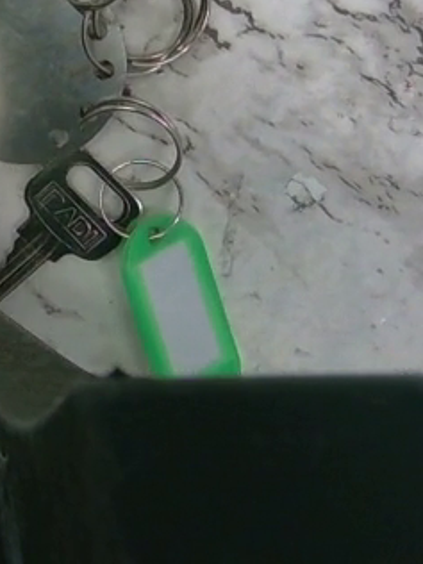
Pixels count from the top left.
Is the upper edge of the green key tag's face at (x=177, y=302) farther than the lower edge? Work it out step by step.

Normal (right, down, forward): x=0.20, y=0.34, z=-0.92
Result: no

